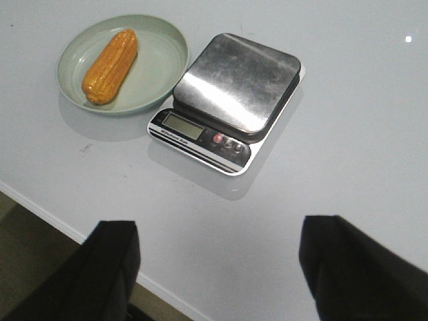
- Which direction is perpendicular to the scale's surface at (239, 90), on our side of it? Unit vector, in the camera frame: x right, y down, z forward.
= (-0.06, -0.48, -0.87)
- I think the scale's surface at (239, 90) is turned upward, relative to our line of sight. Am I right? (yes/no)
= yes
